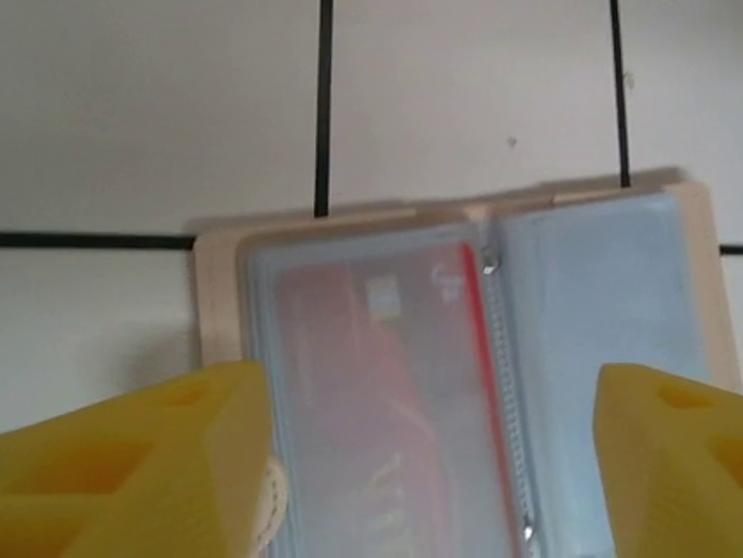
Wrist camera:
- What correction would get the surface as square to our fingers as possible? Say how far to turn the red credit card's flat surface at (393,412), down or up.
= Turn it down by 36°.
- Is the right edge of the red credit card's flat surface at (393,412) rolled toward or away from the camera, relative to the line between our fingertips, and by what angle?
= Away by 19°.
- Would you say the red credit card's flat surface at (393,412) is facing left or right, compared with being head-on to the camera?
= Right.
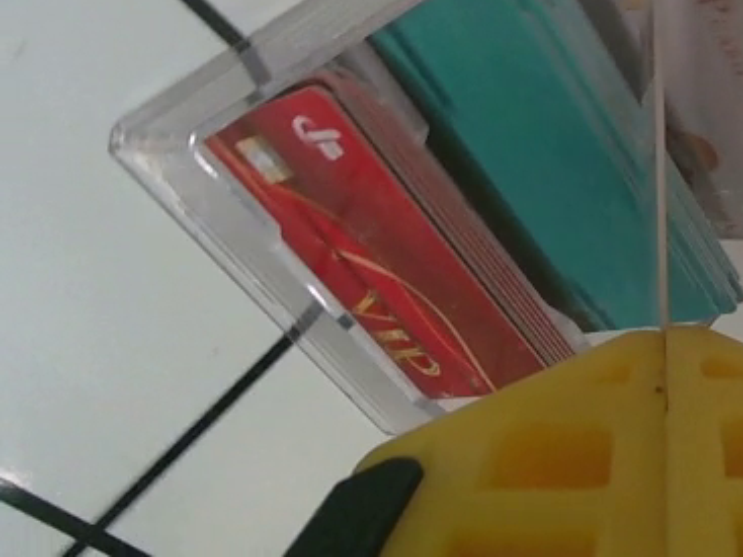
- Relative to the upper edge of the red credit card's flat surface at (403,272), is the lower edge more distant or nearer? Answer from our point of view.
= More distant.
